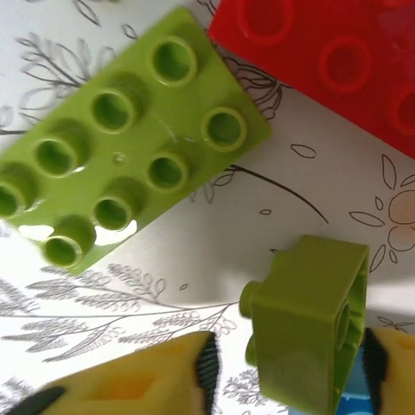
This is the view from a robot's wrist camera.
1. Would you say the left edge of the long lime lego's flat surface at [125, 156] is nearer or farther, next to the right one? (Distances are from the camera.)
farther
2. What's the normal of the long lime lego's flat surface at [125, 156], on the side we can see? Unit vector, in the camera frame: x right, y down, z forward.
x=-0.13, y=0.38, z=-0.92
